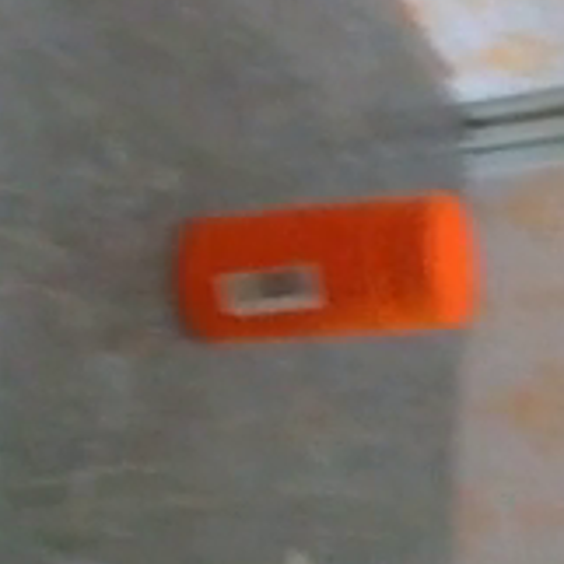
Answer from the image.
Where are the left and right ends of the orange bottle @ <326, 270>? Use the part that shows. <176, 284> and <476, 257>
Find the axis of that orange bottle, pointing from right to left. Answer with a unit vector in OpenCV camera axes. x=-0.90, y=0.08, z=0.43
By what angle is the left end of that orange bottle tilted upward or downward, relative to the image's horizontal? down by 5°
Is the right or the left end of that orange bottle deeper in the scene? left
